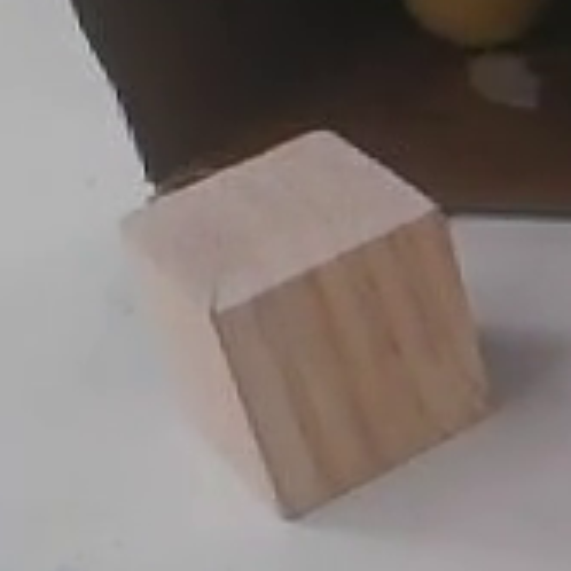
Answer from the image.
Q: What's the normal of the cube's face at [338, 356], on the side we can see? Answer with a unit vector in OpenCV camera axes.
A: (0.42, 0.38, -0.83)
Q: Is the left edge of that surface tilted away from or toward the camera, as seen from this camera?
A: toward
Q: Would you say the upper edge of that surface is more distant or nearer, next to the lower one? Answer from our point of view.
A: nearer
